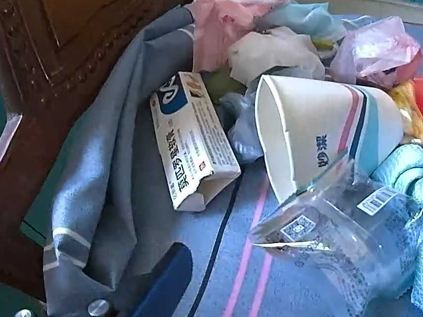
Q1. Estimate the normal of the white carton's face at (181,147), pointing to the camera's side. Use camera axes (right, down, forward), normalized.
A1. (-0.68, -0.39, -0.62)

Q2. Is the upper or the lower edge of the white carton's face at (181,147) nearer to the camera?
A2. Lower

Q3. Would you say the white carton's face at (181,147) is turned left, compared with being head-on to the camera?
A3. Yes

